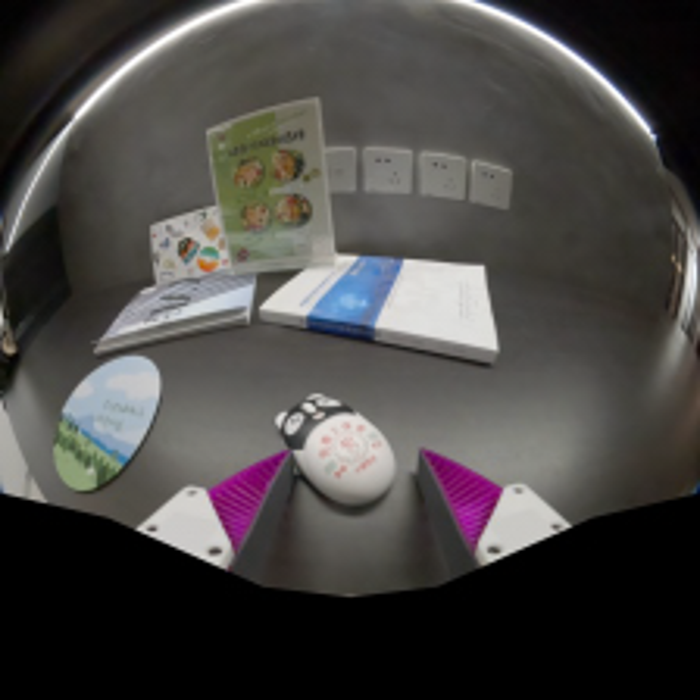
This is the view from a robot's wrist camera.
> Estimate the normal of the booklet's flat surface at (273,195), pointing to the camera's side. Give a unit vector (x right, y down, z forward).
(-0.11, 0.60, -0.80)
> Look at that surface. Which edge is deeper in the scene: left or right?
Left
